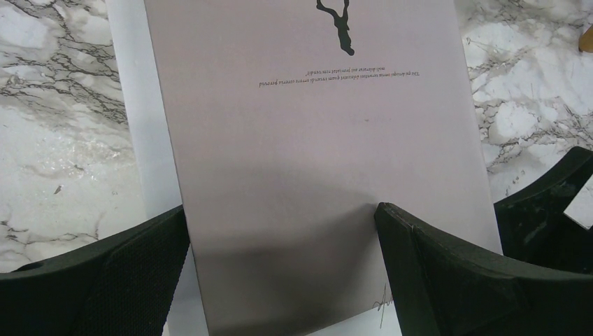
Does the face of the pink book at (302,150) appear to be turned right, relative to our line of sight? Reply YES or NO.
YES
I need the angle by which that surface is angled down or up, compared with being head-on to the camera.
8 degrees up
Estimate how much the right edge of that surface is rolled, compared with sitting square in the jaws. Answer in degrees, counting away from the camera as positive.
16
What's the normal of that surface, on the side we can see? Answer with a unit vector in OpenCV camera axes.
x=0.28, y=-0.08, z=-0.96
